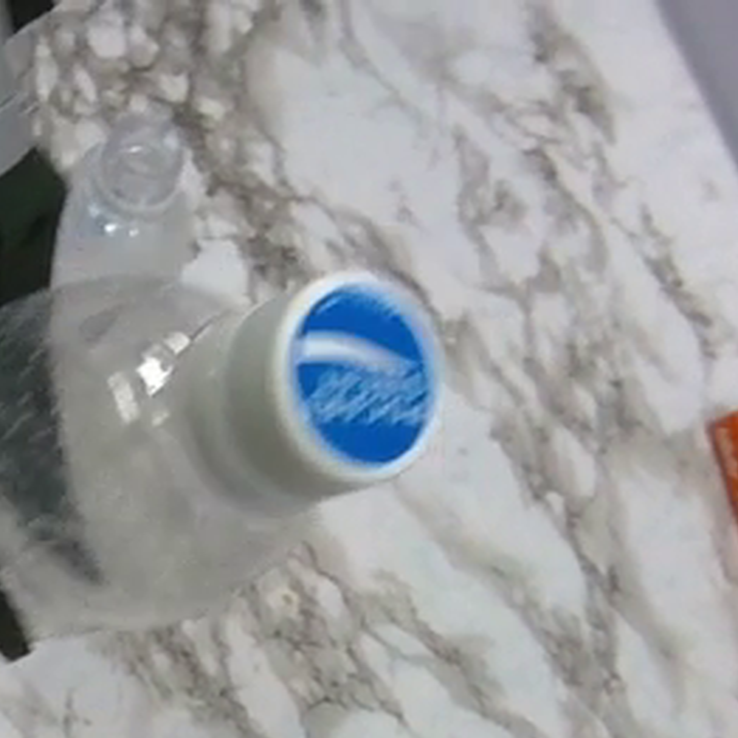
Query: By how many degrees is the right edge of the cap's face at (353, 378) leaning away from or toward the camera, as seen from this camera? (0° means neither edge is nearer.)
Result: away from the camera by 36°
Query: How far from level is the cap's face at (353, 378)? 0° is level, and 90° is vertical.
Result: 16°
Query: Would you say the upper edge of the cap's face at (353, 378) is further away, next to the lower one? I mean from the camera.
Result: yes
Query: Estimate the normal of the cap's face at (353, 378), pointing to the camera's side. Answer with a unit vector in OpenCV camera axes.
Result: [0.58, -0.21, -0.79]
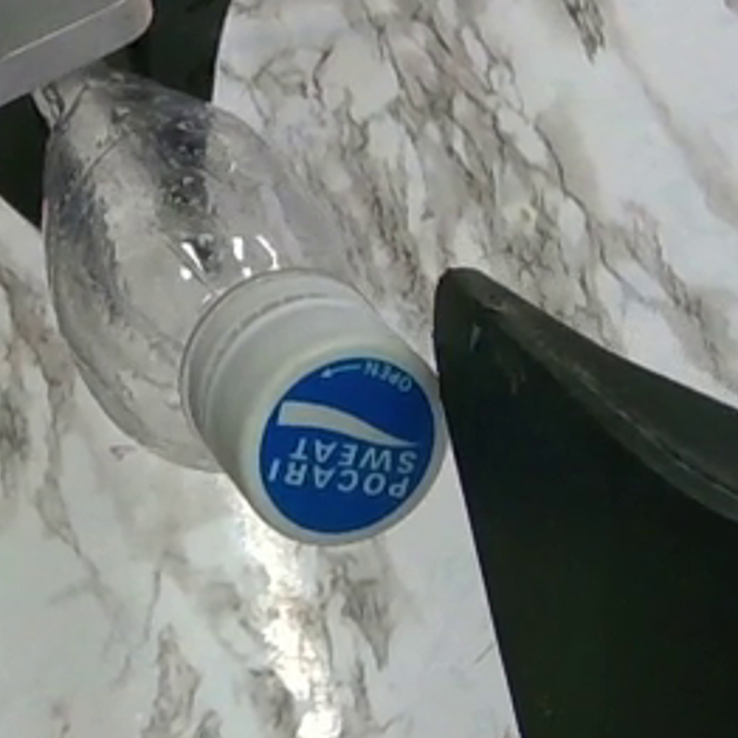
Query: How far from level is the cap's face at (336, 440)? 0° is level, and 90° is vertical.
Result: 23°
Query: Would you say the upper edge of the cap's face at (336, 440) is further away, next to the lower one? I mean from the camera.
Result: no
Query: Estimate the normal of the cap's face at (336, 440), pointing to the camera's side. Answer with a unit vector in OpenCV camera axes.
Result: [0.33, 0.41, -0.85]
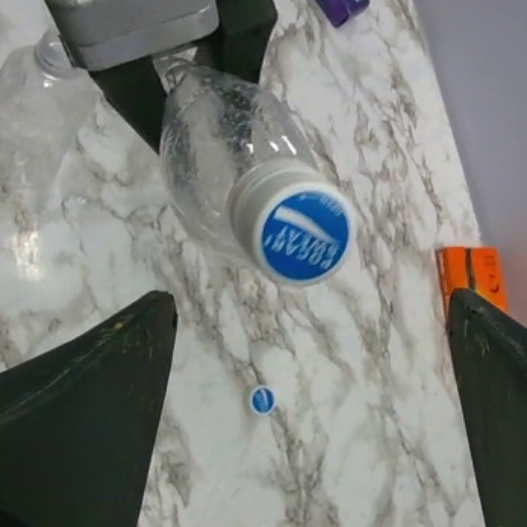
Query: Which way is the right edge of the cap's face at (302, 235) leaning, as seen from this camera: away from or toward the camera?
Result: away from the camera
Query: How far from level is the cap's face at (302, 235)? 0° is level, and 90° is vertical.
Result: 37°
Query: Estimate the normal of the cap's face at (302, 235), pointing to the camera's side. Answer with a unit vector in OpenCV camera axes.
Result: [0.22, 0.37, -0.90]
